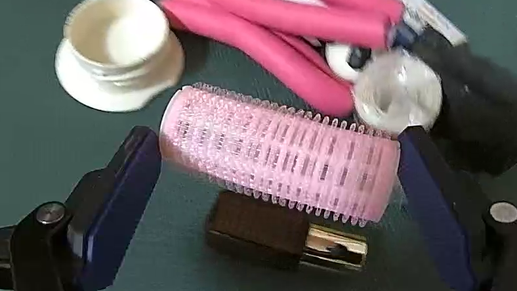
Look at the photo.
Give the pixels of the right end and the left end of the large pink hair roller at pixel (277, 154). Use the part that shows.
(393, 186) and (163, 115)
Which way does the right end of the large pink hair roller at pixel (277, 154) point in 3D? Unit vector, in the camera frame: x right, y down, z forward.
x=0.93, y=0.30, z=-0.19
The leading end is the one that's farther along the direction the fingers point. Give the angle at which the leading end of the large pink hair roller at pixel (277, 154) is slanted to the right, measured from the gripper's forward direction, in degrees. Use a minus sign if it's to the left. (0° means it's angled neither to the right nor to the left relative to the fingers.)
-73
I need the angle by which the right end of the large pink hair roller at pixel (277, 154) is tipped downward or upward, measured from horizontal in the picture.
17° down
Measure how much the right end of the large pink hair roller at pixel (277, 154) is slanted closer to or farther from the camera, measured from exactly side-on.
9° closer
